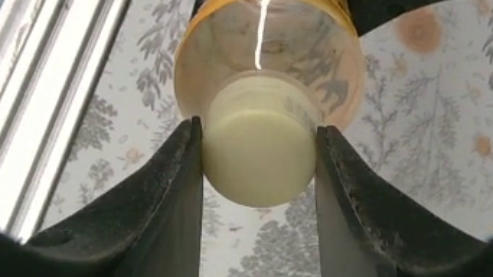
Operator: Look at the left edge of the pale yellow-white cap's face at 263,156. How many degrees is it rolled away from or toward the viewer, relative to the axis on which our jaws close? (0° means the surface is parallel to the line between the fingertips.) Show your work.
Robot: Normal (right, down, forward): x=-0.04, y=0.52, z=-0.86
Line between the fingertips: x=1.00, y=0.01, z=-0.04
Result: 0 deg
